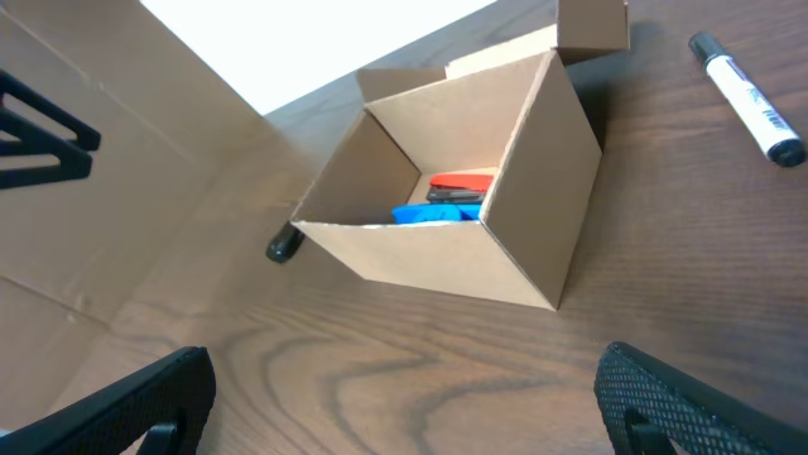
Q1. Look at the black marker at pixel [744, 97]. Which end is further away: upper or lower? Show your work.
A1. Ends: upper [695, 34]; lower [797, 164]
Axis, lower to upper (right, down, forward): x=0.12, y=-0.75, z=0.65
Result: The upper end.

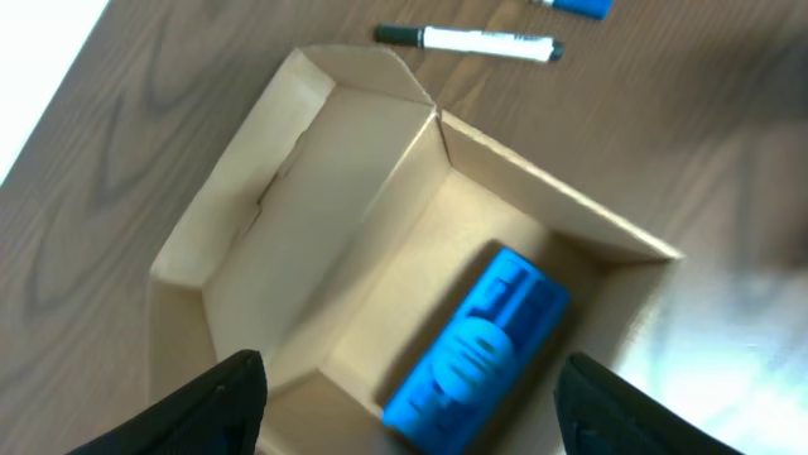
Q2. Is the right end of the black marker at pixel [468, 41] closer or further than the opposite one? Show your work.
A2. Ends: right [563, 50]; left [376, 33]
Axis, left to right (right, down, forward): x=0.95, y=0.19, z=-0.24
Result: Closer.

